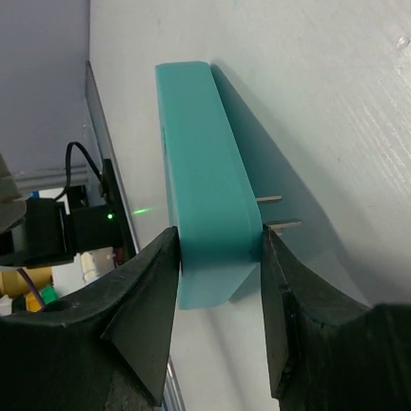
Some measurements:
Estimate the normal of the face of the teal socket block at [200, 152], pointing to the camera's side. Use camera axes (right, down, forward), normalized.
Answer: (0.00, -0.66, -0.75)
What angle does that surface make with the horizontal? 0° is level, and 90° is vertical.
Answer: 80°.
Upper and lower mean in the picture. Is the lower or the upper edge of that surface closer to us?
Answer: The lower edge.
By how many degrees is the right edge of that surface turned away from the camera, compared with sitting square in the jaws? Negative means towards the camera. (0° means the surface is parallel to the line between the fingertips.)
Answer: 3
